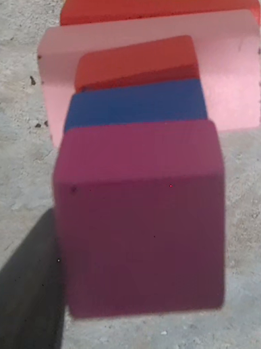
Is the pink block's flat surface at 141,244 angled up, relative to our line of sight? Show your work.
Normal (right, down, forward): [-0.05, 0.55, -0.83]
Result: No
